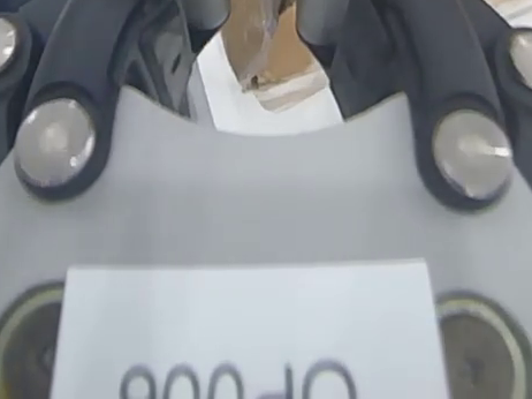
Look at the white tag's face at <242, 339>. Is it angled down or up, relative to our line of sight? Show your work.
Normal (right, down, forward): (0.02, -0.31, -0.95)
Result: up
